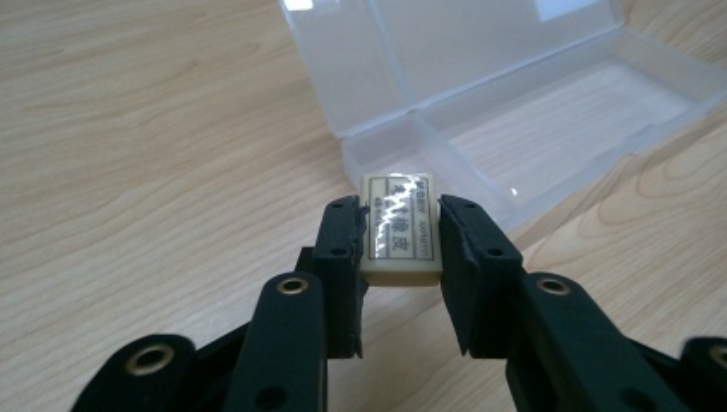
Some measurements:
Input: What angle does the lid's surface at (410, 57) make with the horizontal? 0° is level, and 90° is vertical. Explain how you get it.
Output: Normal (right, down, forward): x=0.38, y=0.05, z=-0.92
Up: x=0.01, y=-0.60, z=-0.80
Result: 44°
